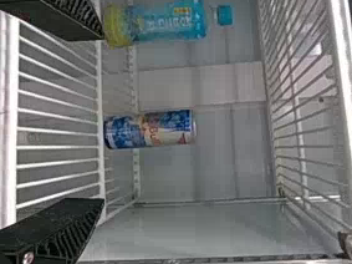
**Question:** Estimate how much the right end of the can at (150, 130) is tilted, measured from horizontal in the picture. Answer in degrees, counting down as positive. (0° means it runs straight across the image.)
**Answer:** -5

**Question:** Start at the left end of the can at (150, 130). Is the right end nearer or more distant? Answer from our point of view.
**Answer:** Nearer

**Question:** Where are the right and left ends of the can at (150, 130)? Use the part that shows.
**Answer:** (194, 126) and (104, 134)

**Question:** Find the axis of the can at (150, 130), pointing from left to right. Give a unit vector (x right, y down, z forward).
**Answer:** [0.98, -0.08, -0.17]

